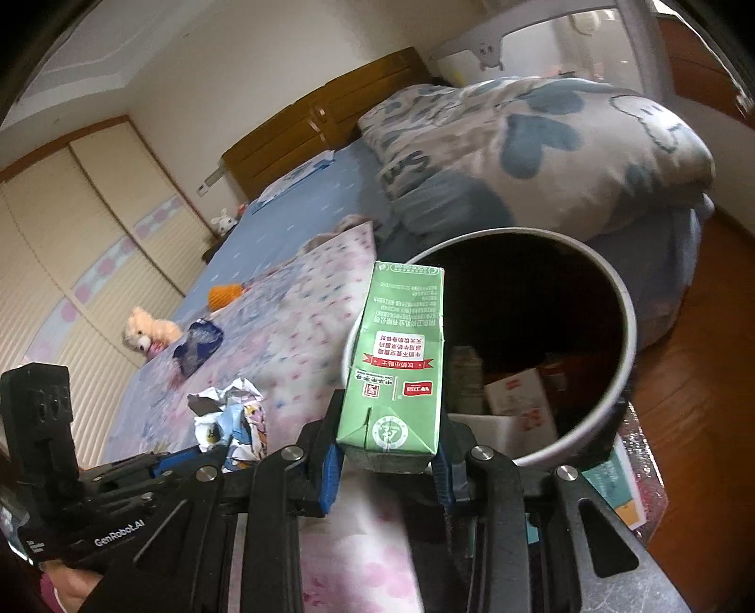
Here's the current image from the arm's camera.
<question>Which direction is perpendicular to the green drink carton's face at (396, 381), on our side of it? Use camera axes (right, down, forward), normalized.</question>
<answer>(-0.04, -0.66, -0.75)</answer>
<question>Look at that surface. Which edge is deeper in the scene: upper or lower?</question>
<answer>Upper</answer>
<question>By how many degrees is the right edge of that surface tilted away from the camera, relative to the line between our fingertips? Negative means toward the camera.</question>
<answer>-2</answer>
